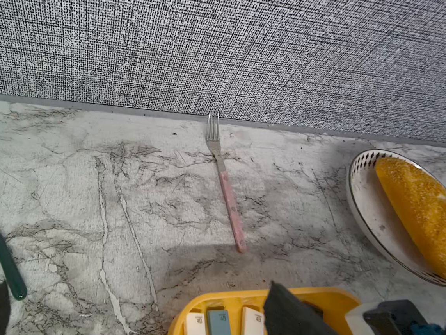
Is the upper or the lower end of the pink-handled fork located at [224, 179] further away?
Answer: Upper.
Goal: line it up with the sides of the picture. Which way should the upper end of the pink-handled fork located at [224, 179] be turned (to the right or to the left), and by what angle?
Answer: Turn it right by 15°.
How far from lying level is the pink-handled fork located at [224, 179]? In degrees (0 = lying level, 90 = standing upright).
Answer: 1°.
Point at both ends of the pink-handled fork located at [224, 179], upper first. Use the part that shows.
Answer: [206, 113] and [243, 252]
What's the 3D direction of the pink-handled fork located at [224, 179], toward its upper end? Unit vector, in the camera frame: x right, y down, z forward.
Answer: [-0.23, -0.89, 0.40]
